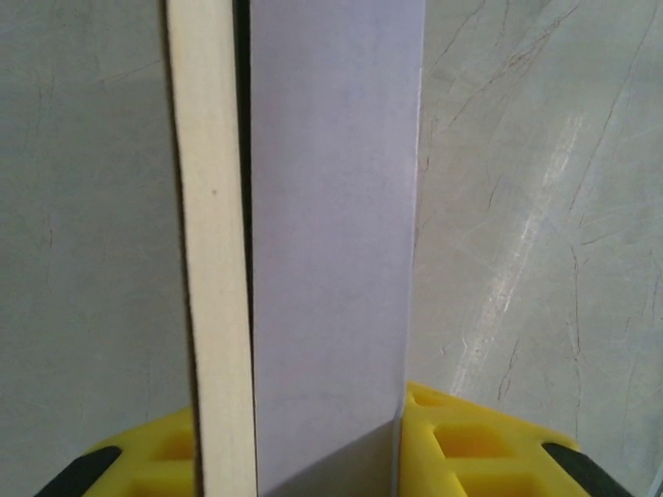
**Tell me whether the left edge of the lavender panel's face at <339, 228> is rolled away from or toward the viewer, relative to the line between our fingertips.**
toward the viewer

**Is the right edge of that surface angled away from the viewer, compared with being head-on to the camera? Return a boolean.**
true

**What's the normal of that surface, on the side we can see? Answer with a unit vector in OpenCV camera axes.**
x=0.22, y=0.12, z=-0.97

